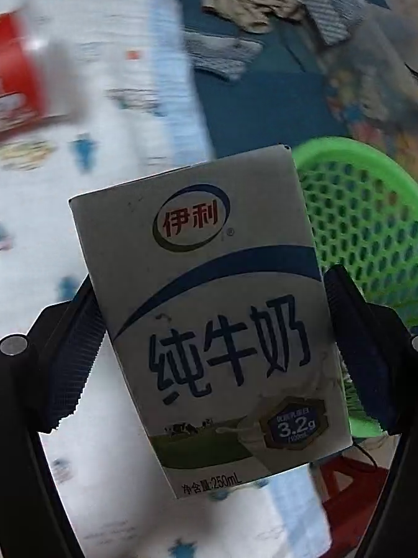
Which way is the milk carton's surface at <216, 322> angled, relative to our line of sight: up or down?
Down.
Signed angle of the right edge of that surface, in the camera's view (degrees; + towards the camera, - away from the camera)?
-4
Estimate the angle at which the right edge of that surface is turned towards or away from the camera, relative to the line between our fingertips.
Away from the camera by 3 degrees.
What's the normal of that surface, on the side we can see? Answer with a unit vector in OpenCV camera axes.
(0.05, 0.15, -0.99)
